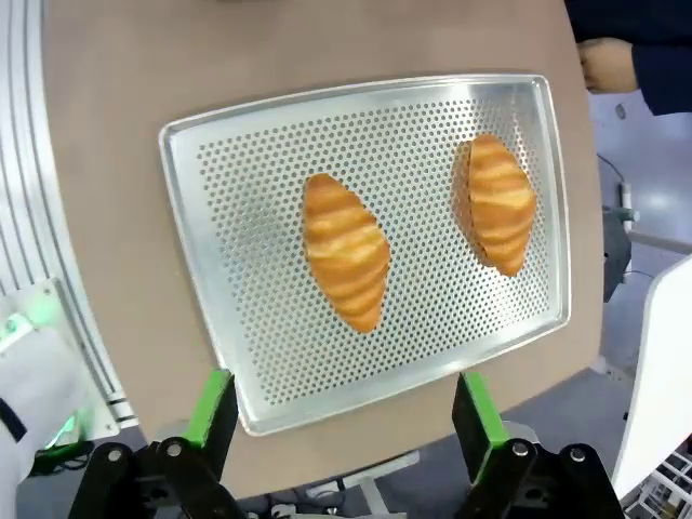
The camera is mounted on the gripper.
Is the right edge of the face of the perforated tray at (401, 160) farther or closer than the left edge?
Farther.
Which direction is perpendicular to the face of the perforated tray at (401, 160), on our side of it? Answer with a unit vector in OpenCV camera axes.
(0.24, 0.18, -0.95)
